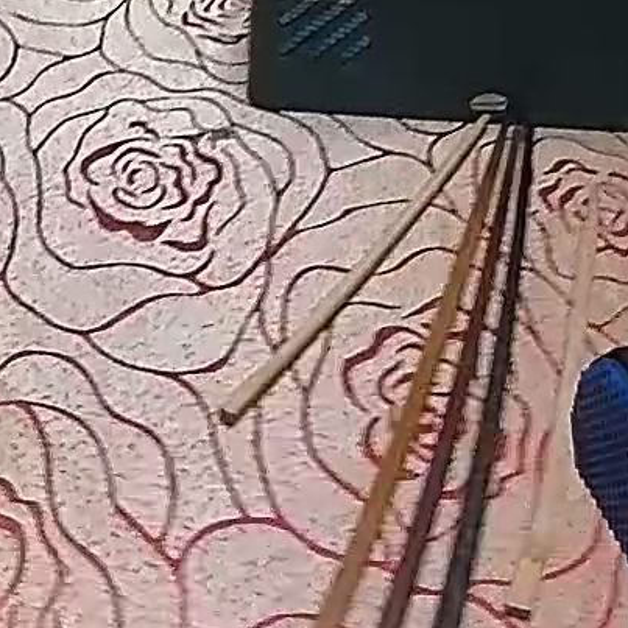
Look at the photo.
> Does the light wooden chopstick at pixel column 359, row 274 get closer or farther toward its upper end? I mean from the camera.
farther
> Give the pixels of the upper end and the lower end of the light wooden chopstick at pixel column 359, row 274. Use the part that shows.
column 489, row 118 and column 224, row 425
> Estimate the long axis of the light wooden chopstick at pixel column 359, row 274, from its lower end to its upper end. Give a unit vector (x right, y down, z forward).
x=0.51, y=-0.57, z=0.65
